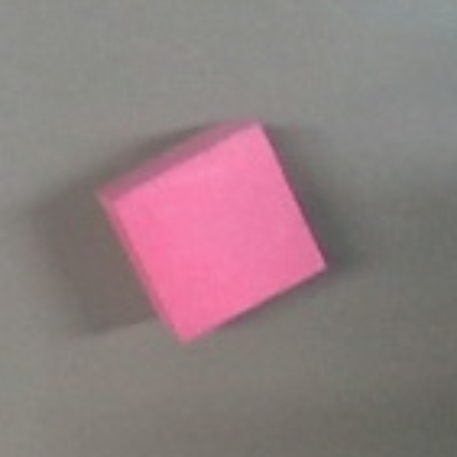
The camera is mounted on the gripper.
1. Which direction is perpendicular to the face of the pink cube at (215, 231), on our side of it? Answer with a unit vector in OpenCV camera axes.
x=0.16, y=0.09, z=-0.98
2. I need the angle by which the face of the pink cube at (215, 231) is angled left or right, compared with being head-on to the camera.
right by 9 deg
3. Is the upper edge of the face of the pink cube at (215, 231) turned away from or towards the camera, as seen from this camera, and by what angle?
towards the camera by 5 deg
